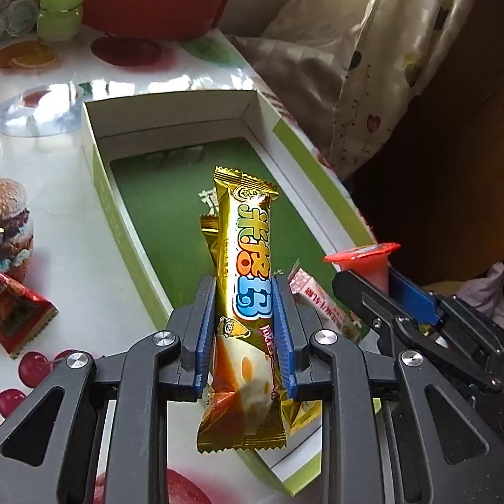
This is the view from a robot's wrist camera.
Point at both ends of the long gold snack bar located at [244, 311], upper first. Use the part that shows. [241, 166] and [247, 453]
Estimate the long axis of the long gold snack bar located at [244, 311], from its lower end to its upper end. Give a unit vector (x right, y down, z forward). x=-0.04, y=-0.88, z=0.48
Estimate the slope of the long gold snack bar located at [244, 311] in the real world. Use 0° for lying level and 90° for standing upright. 3 degrees
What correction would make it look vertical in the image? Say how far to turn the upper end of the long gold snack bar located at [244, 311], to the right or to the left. Turn it right by 1 degree
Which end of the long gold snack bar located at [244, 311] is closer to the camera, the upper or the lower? Lower
